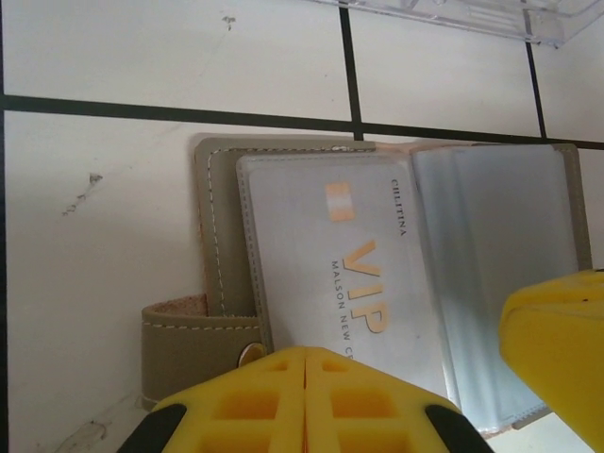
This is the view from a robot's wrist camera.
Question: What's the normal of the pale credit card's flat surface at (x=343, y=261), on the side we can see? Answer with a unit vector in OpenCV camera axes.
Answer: (0.38, -0.17, -0.91)

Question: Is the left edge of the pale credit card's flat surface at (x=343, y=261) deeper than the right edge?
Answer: No.

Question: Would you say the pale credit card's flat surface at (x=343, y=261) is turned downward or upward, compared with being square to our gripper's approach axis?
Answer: Up.

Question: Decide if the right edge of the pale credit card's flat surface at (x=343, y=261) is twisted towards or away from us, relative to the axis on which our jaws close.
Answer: Away.

